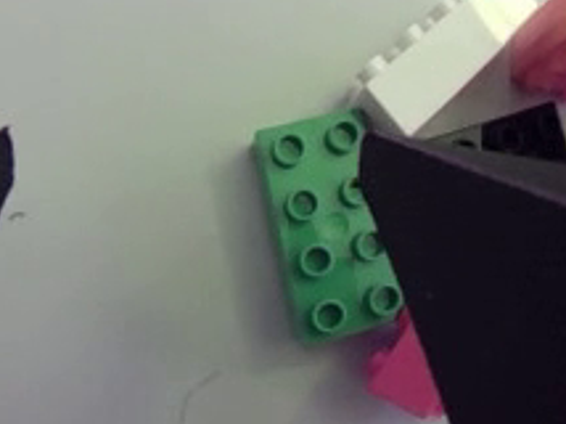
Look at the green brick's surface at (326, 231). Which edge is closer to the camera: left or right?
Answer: The left edge
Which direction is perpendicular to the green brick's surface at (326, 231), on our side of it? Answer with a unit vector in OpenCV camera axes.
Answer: x=0.14, y=-0.13, z=-0.98
